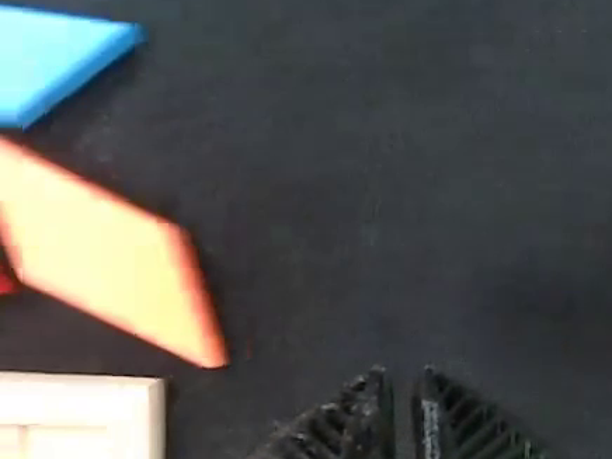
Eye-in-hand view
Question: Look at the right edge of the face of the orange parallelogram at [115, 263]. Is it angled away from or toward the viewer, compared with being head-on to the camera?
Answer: Toward.

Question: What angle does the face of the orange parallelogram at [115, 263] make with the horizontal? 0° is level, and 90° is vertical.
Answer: 3 deg.

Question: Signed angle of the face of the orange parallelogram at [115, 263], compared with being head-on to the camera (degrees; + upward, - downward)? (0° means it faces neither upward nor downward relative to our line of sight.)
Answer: -3

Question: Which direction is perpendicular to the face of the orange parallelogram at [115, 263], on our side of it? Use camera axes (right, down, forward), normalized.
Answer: (-0.20, 0.00, -0.98)

